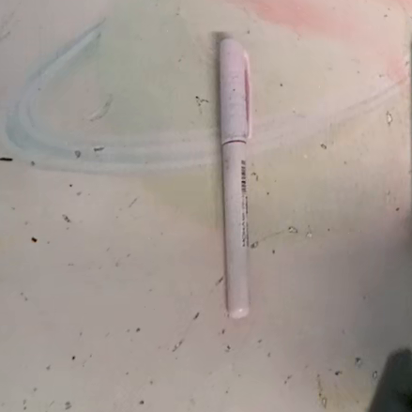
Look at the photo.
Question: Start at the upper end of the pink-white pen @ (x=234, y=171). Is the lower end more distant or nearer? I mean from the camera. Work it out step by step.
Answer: Ends: lower (x=237, y=318); upper (x=233, y=36)
Axis, upper to lower (right, down, forward): [0.04, 0.96, -0.27]
Result: Nearer

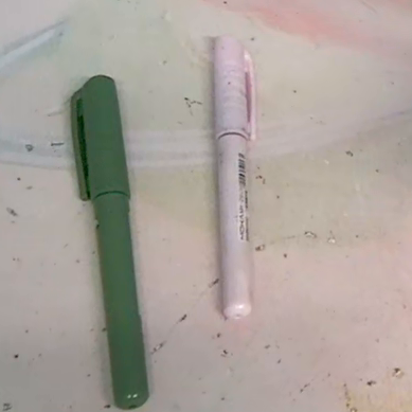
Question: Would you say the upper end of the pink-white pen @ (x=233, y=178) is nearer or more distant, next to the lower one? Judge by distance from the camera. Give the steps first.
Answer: Ends: upper (x=232, y=37); lower (x=234, y=319)
Axis, lower to upper (right, down, forward): [0.00, -0.84, 0.54]
Result: More distant

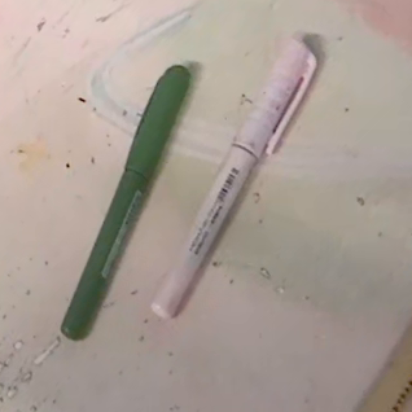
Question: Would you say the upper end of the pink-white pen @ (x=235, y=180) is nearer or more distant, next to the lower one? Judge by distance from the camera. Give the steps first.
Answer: Ends: upper (x=310, y=42); lower (x=160, y=317)
Axis, lower to upper (right, down, forward): [0.49, -0.84, 0.23]
Result: More distant

